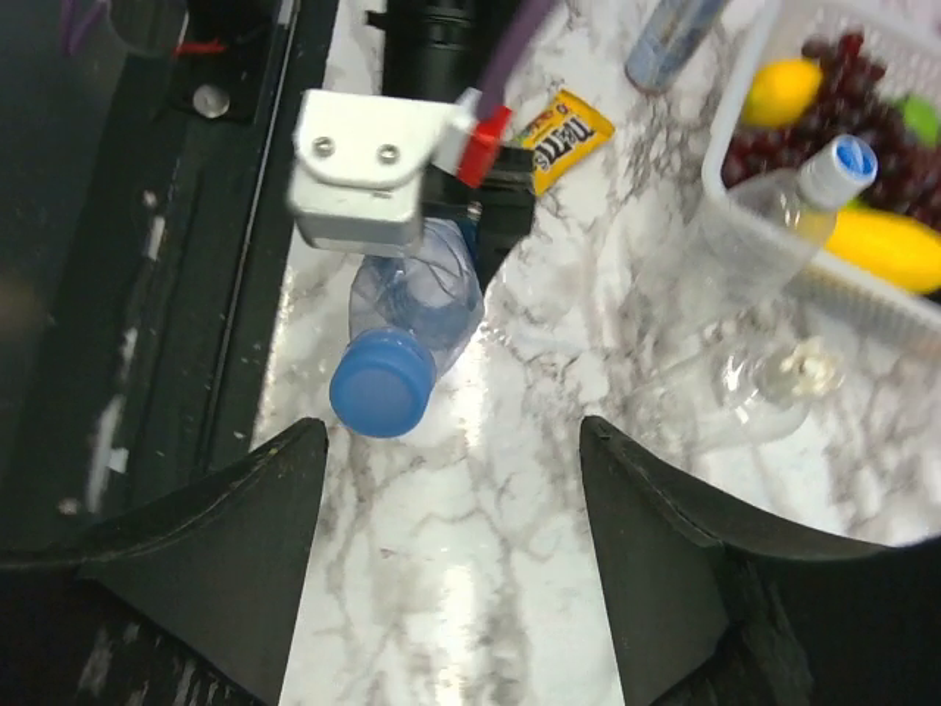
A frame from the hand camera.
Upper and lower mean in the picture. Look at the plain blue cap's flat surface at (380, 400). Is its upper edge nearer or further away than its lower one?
Nearer.
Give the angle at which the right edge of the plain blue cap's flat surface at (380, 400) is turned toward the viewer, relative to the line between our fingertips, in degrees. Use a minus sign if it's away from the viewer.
-1
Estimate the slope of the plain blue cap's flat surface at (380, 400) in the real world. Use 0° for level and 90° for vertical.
42°.
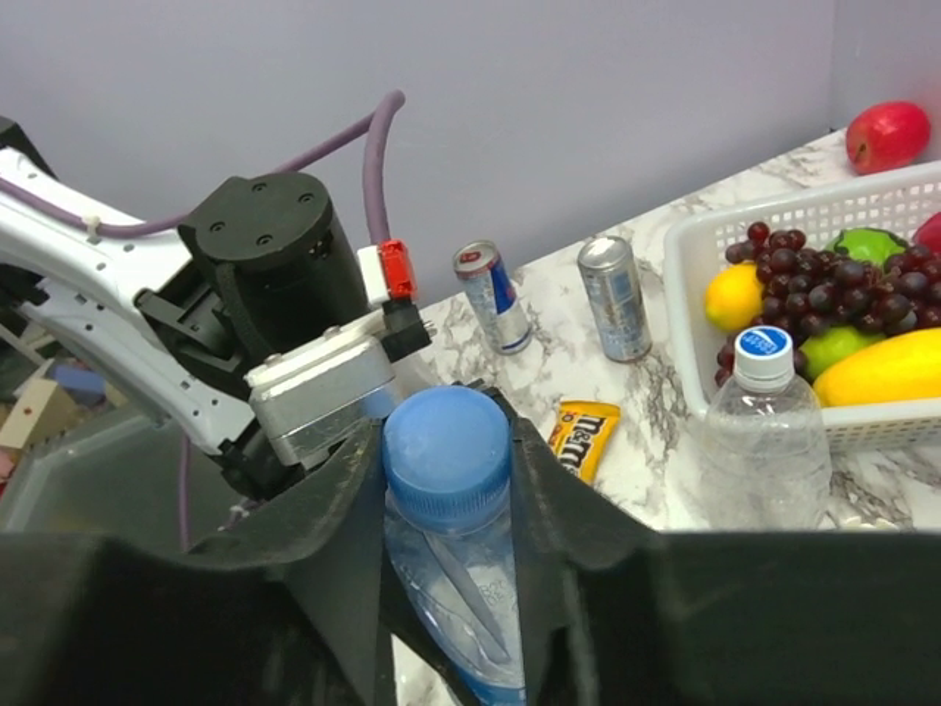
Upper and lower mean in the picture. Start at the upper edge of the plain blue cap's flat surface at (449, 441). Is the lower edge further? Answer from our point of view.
No.
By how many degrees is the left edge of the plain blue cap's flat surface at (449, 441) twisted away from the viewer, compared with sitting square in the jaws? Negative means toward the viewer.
1
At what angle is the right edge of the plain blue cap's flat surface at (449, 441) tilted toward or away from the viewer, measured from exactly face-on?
4° toward.
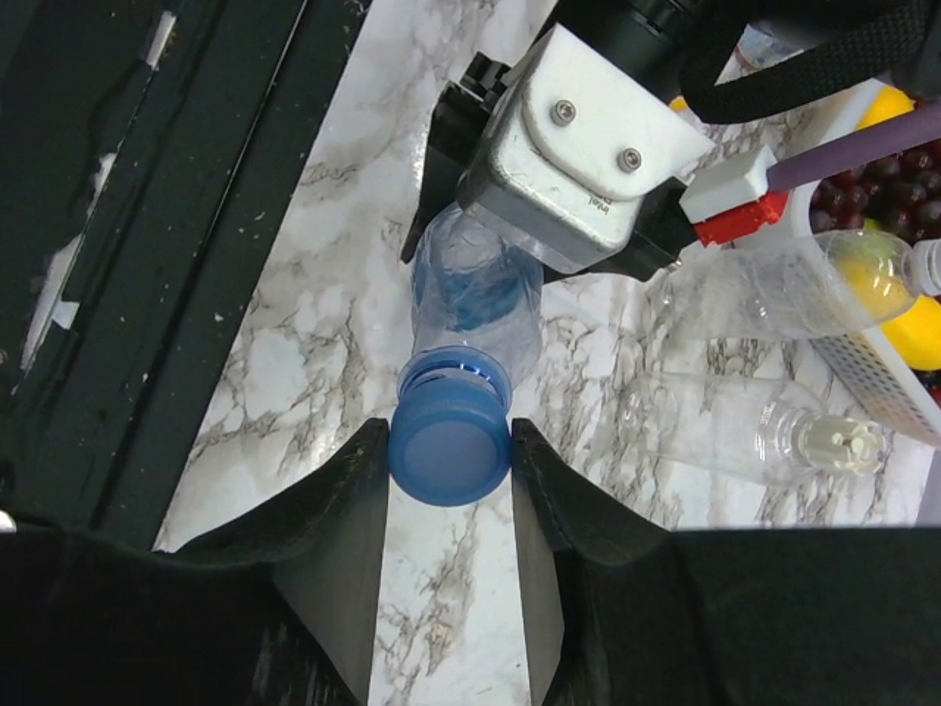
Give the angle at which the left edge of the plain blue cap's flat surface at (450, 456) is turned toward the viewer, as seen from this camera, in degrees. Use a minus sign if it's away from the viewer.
2
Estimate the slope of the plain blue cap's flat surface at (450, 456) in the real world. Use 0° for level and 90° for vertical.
25°.
